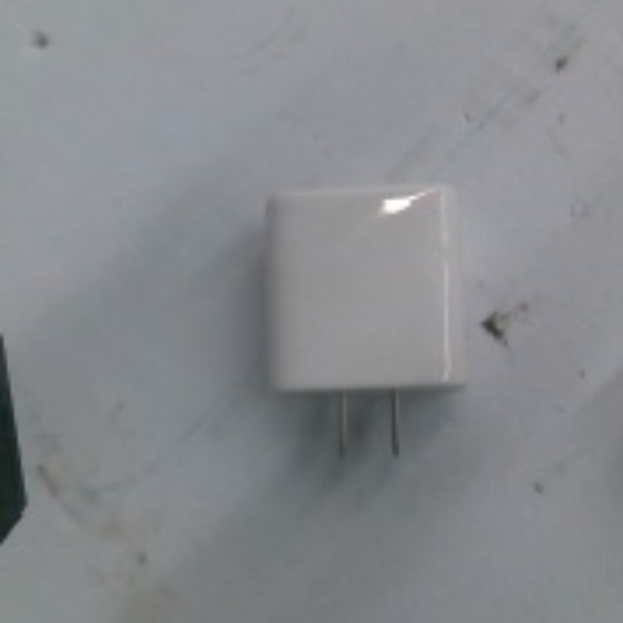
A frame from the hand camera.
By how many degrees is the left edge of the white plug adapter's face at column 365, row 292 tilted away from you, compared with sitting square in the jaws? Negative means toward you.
5
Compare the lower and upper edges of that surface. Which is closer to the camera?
the lower edge
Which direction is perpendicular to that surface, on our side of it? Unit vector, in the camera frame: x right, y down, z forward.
x=-0.08, y=-0.16, z=-0.98
